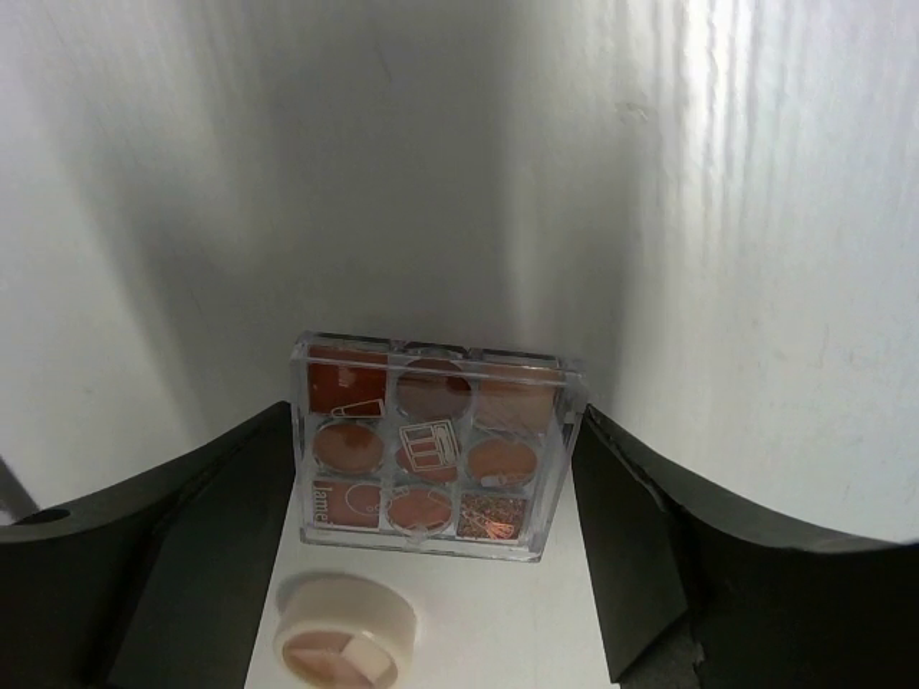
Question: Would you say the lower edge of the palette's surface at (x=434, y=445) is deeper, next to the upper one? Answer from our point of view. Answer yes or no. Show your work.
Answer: Normal (right, down, forward): x=0.00, y=0.45, z=-0.90
Result: yes

